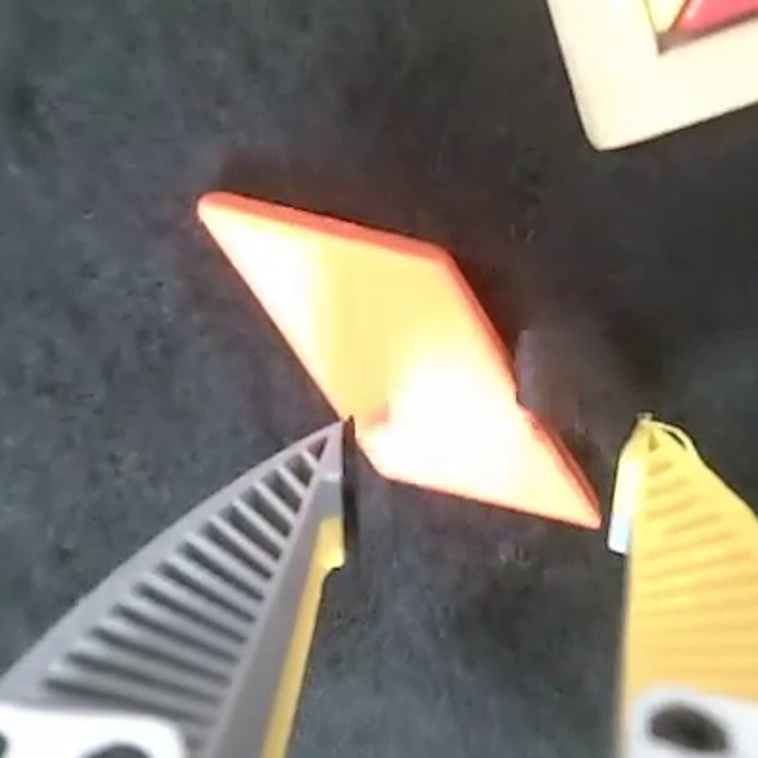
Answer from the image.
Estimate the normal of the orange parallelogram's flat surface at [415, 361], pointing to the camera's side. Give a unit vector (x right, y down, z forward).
[-0.12, 0.50, -0.86]
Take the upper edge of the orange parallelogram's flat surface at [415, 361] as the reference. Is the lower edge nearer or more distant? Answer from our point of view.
more distant
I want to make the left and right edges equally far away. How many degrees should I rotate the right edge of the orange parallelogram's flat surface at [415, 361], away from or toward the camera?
turn it 5 degrees away from the camera
